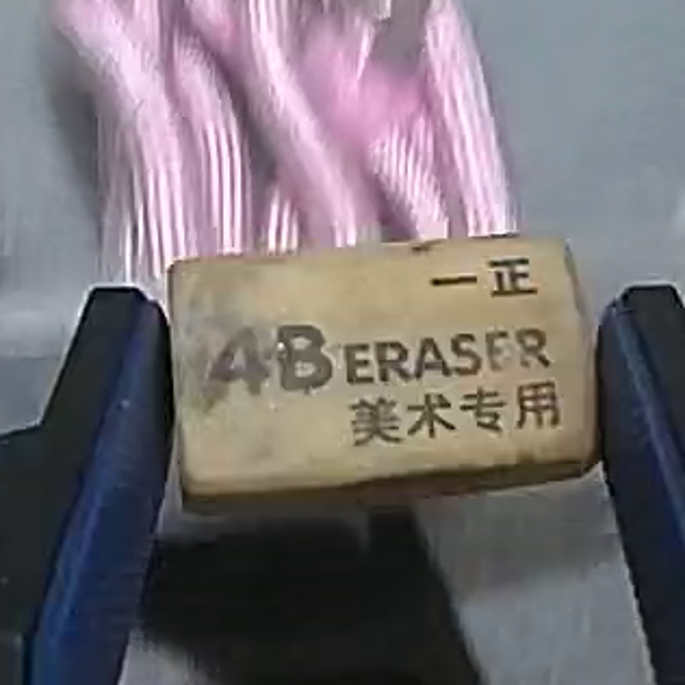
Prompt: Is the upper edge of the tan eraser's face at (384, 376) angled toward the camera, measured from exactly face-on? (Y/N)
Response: N

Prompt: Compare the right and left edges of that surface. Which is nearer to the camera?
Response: The left edge

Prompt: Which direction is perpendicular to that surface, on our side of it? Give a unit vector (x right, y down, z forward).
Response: (0.11, -0.29, -0.95)

